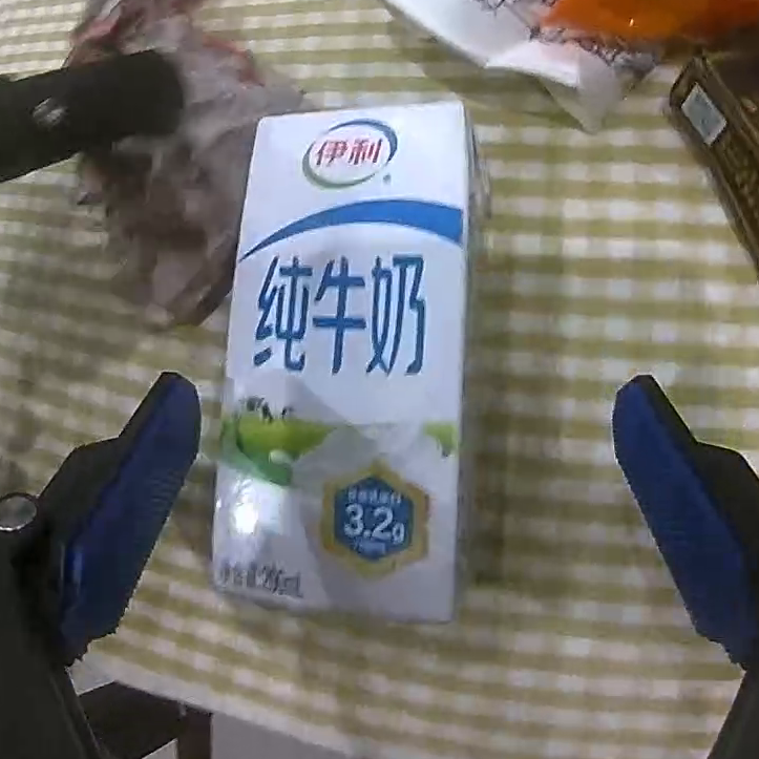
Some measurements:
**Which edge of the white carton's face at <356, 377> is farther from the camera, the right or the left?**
The left edge.

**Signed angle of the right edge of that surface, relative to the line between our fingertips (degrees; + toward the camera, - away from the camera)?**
15

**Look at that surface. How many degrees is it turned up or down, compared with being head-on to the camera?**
6° up.

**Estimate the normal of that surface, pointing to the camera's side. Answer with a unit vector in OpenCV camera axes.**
[-0.29, -0.09, -0.95]

